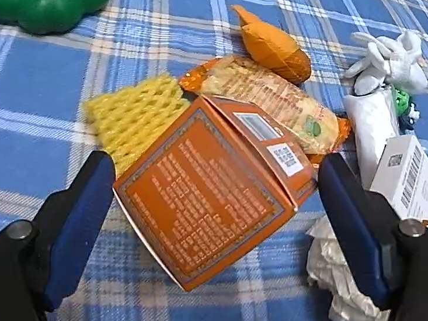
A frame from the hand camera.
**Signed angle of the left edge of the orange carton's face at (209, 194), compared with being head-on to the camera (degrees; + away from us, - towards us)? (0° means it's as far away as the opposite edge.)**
22

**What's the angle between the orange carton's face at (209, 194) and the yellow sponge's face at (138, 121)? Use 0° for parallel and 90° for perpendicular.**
54°

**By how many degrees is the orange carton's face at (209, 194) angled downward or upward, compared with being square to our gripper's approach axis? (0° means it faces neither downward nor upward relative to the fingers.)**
upward by 27°

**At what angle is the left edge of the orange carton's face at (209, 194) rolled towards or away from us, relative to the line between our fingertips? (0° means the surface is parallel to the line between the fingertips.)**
away from us by 21°

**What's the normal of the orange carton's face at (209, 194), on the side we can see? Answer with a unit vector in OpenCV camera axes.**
[-0.36, 0.07, -0.93]

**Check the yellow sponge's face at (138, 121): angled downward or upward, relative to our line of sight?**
upward

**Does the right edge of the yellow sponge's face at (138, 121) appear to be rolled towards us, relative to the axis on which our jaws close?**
no

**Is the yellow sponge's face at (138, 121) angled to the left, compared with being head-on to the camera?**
no

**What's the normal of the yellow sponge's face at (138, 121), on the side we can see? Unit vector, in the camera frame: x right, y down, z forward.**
[0.46, -0.30, -0.83]

